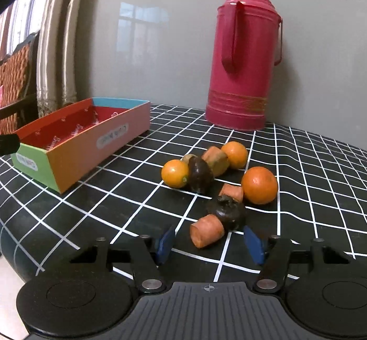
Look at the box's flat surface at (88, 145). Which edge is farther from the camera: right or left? right
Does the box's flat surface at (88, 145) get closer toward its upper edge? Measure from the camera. yes
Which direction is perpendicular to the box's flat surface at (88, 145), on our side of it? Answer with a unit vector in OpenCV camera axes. x=0.93, y=0.25, z=-0.27
